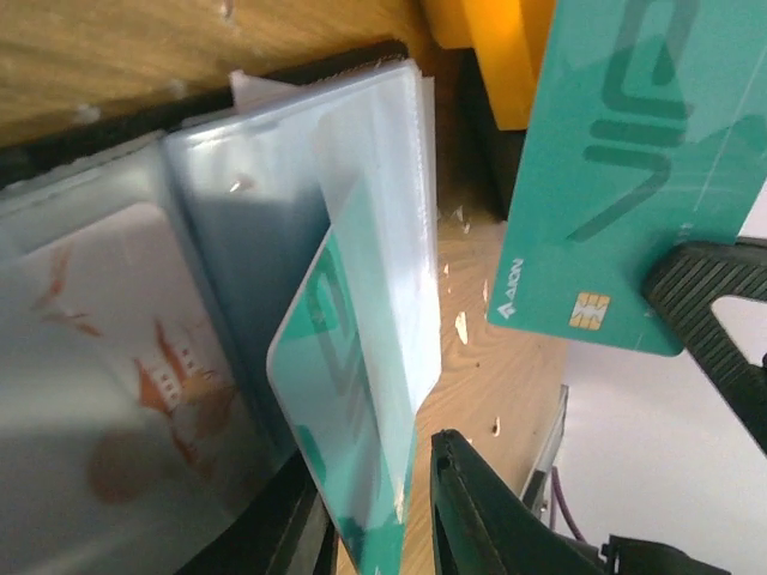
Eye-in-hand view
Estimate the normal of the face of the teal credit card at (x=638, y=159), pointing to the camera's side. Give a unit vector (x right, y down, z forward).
[-0.21, 0.45, -0.87]
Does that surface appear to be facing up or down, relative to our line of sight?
down
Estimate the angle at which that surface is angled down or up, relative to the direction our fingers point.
2° down
